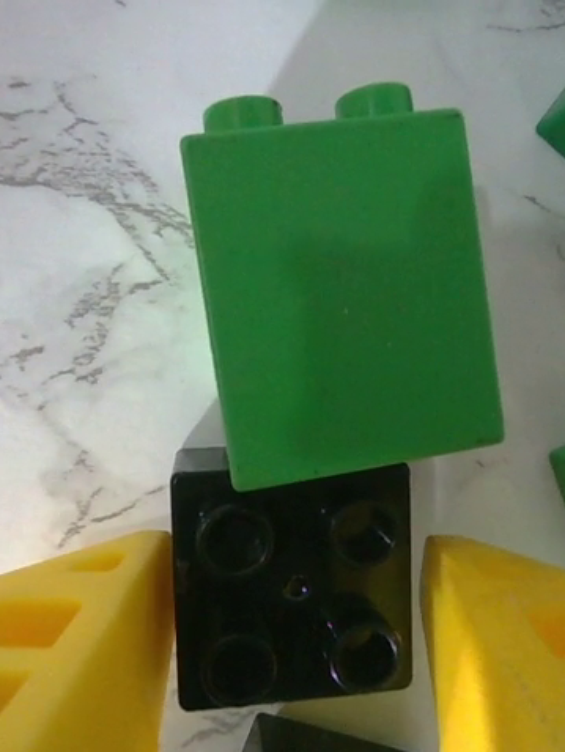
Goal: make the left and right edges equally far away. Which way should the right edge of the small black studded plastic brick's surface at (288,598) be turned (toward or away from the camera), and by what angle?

turn it toward the camera by 8 degrees

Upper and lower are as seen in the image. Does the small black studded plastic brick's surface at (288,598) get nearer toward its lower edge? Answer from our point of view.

nope

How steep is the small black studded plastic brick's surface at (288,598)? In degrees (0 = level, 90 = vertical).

4 degrees

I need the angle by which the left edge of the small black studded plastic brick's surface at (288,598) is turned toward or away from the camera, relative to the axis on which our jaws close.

toward the camera by 8 degrees

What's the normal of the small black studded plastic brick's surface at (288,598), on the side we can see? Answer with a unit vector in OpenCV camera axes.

(0.11, 0.12, -0.99)

